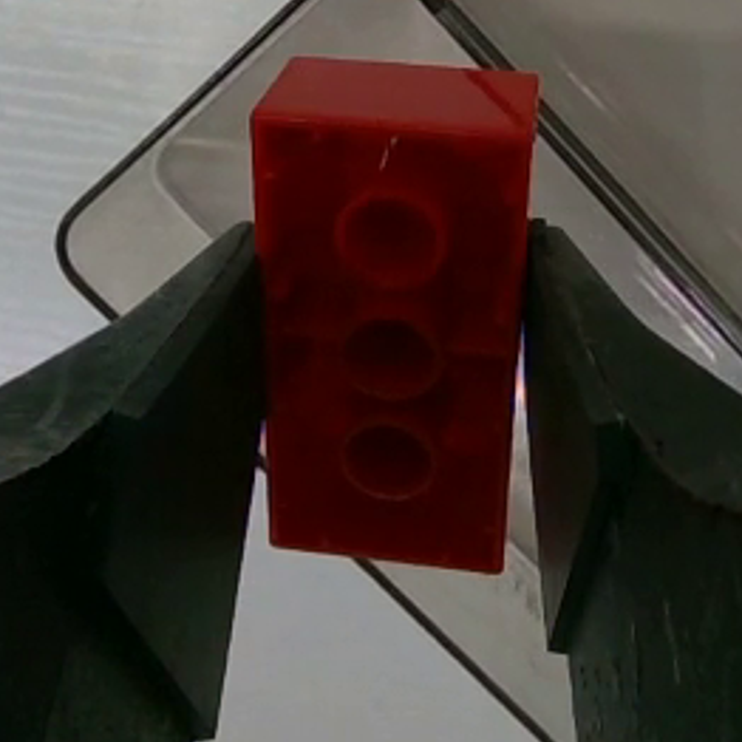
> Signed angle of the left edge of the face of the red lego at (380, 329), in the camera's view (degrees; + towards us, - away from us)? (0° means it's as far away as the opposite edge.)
-6
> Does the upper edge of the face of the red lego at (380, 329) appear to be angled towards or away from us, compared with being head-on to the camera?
towards us
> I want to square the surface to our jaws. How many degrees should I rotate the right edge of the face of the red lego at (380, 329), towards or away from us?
turn it away from us by 2°
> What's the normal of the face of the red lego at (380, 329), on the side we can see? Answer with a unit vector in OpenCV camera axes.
[-0.10, 0.53, -0.84]
